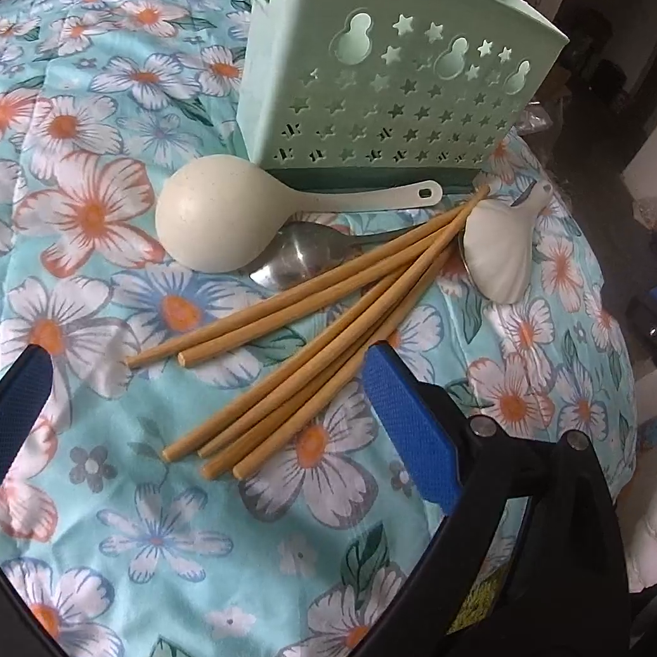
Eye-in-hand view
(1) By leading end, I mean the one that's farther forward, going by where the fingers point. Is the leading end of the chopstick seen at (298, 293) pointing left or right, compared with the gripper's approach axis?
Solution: Right
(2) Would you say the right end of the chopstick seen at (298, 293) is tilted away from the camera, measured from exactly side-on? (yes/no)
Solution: Yes
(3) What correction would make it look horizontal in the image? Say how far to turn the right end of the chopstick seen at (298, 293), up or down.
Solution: Turn it down by 25°
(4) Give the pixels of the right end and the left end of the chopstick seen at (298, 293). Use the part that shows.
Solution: (463, 209) and (126, 364)
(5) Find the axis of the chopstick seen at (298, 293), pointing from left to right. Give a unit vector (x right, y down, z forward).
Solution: x=0.79, y=-0.41, z=0.47
